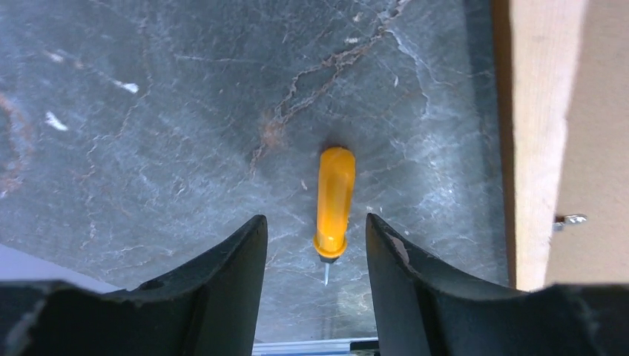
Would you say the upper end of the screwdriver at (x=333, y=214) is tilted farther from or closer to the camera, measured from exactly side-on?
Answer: Closer
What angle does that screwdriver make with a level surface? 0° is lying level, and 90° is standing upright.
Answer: 6 degrees
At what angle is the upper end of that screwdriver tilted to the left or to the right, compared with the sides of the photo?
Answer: Right by 6 degrees
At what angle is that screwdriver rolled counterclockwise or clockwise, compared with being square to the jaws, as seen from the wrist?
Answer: CW by 2 degrees
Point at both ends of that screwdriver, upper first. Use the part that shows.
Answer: (x=340, y=147) and (x=325, y=285)
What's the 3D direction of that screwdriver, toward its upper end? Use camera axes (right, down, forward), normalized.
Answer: x=0.02, y=-0.70, z=-0.71
